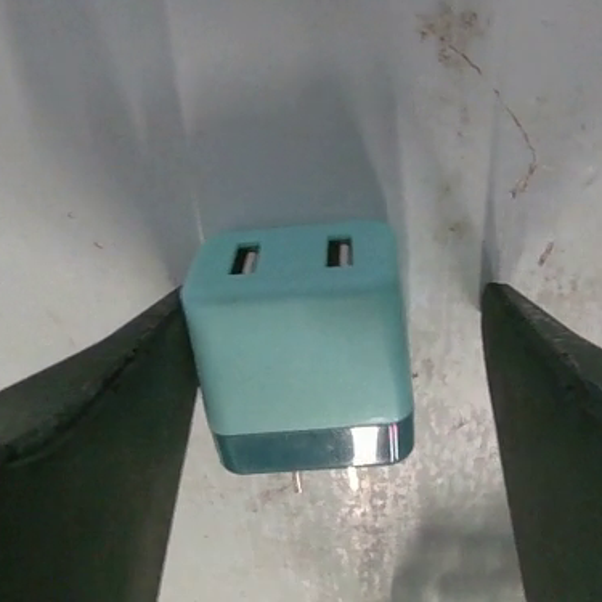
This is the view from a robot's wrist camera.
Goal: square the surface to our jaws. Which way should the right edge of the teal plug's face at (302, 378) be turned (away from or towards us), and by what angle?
0 degrees
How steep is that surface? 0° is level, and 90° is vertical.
6 degrees
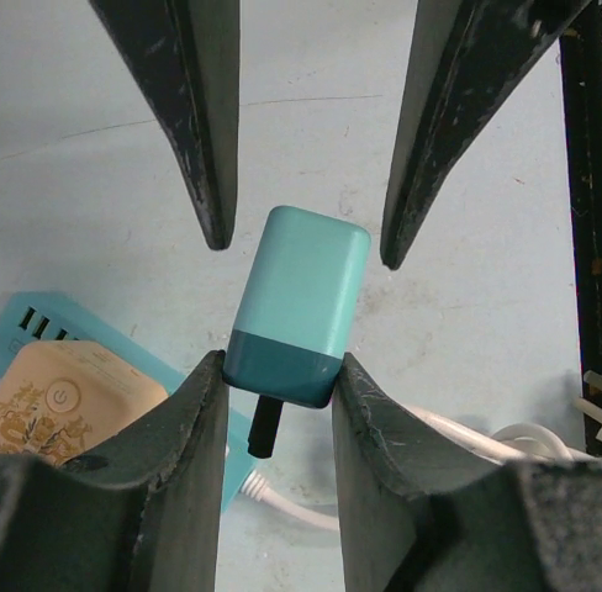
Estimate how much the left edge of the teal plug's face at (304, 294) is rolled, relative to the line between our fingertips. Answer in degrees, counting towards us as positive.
2
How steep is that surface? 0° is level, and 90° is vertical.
13 degrees
